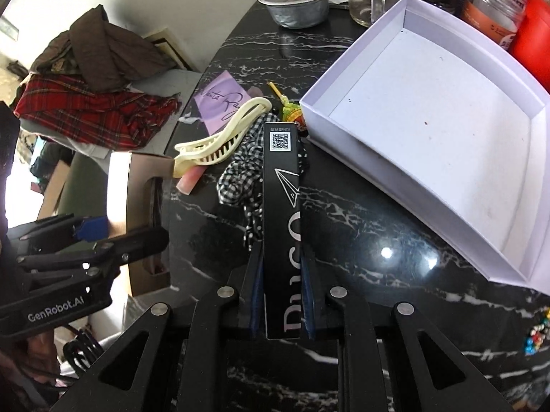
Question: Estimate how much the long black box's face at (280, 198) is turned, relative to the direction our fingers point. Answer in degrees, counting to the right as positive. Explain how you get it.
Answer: Normal (right, down, forward): (0.02, -0.11, -0.99)
Fingers: (0.03, -0.32, 0.95)
Result: 3

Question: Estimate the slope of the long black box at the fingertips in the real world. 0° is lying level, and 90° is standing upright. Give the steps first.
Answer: Ends: upper (279, 122); lower (283, 338)
Axis, lower to upper (right, down, forward): (-0.01, -0.99, 0.13)
Up: (-0.28, -0.15, -0.95)
Result: 2 degrees.

